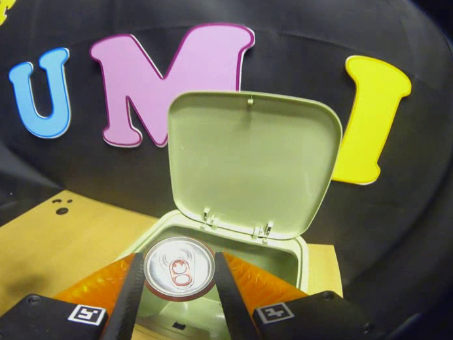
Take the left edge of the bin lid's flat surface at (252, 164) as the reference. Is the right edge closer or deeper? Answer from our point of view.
Closer
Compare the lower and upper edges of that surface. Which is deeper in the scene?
The lower edge
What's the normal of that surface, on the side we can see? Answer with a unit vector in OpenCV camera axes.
[-0.27, 0.43, -0.86]
